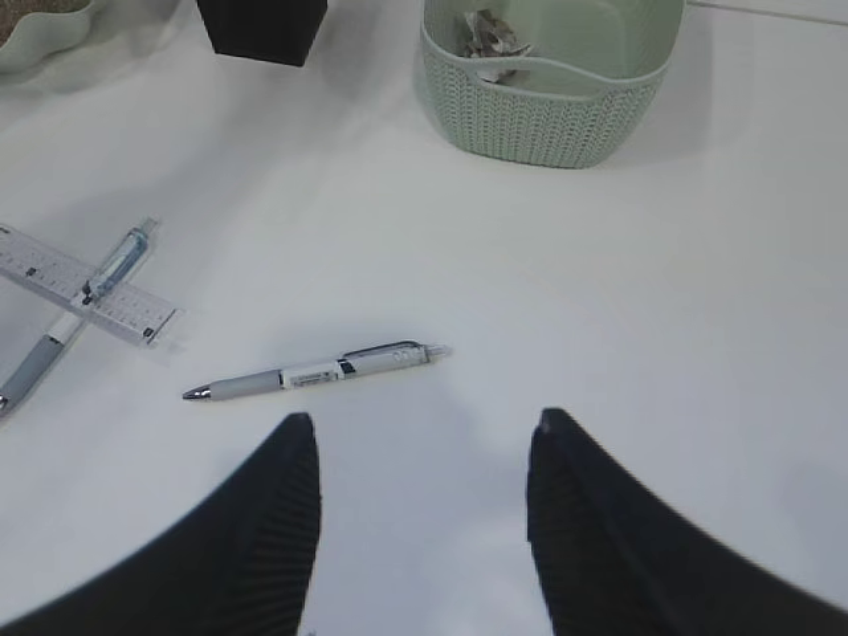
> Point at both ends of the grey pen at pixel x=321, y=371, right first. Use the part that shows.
x=447, y=346 and x=183, y=398
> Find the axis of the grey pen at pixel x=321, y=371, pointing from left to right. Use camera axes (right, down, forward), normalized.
x=0.98, y=-0.19, z=0.08
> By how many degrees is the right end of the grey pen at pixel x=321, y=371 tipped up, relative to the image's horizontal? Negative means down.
11
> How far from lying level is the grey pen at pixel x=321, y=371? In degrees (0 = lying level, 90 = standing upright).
0°.
